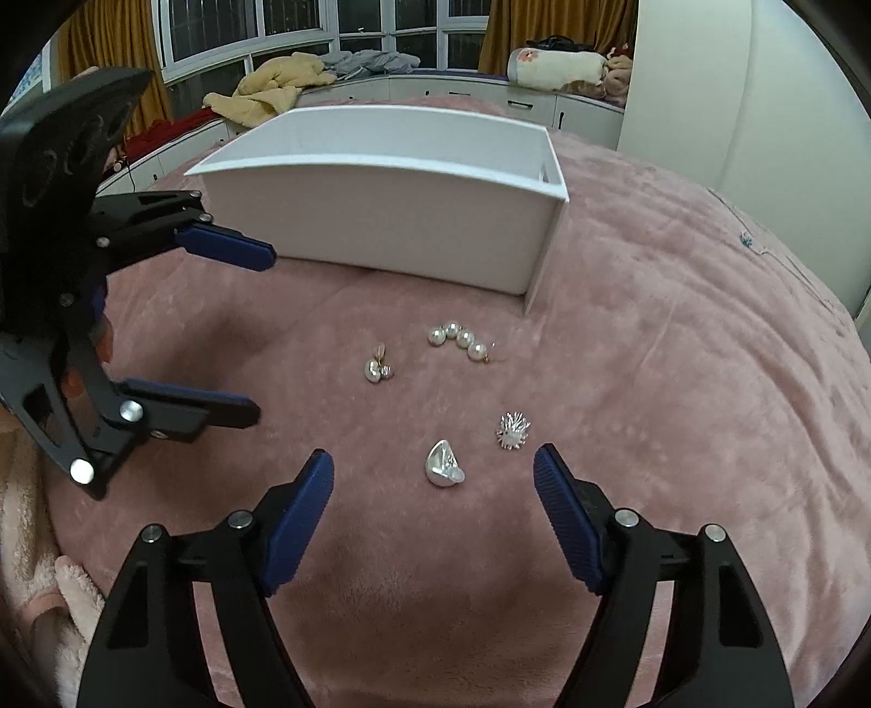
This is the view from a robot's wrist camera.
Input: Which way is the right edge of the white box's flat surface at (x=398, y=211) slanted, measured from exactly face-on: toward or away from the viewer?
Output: Toward.
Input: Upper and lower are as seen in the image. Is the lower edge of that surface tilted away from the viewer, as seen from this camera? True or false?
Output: True.
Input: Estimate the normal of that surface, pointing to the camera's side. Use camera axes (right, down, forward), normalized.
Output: [-0.21, 0.85, -0.49]
